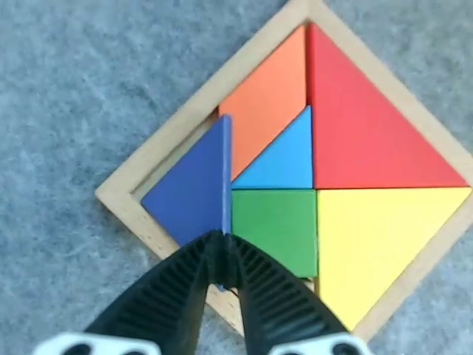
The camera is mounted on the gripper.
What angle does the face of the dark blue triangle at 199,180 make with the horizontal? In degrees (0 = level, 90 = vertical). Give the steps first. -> Normal (right, down, forward): (-0.43, -0.03, -0.90)
Up: (0.09, -0.03, -1.00)
Result: 30°.
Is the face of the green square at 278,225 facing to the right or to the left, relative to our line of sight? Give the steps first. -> Normal (right, down, forward): (0.08, -0.02, -1.00)
Result: Right.
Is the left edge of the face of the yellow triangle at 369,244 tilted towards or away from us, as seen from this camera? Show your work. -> Normal (right, down, forward): (0.11, -0.02, -0.99)
Result: Towards.
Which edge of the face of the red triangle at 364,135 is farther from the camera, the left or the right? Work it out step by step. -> Normal (right, down, forward): (0.10, -0.05, -0.99)
Result: Right.
